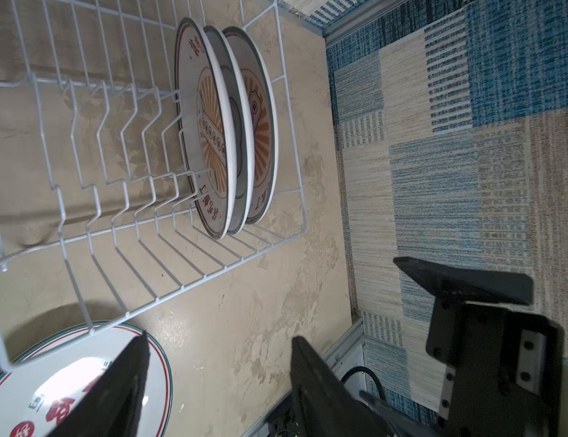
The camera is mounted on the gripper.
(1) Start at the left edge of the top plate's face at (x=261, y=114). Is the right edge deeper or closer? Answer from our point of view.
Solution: closer
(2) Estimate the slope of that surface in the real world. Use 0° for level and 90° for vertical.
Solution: 86°
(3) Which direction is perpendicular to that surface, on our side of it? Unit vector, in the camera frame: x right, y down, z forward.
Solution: [-0.64, 0.18, -0.74]
